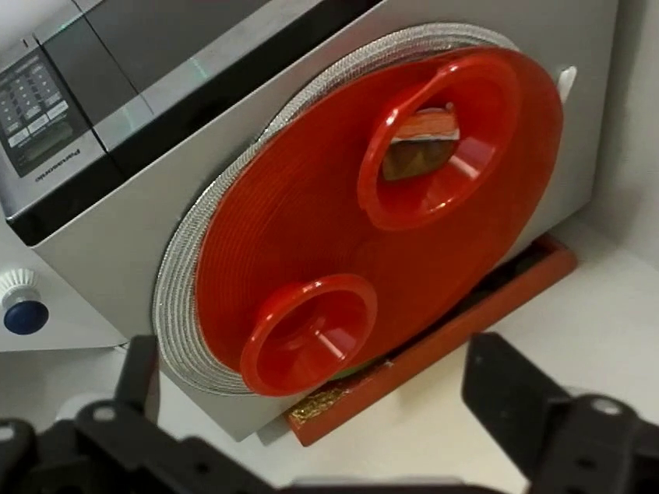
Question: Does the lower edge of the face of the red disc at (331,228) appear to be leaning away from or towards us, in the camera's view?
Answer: away

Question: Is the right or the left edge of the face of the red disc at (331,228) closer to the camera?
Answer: left

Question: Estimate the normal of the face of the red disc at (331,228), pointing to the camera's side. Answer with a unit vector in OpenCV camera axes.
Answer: [0.53, 0.58, -0.62]

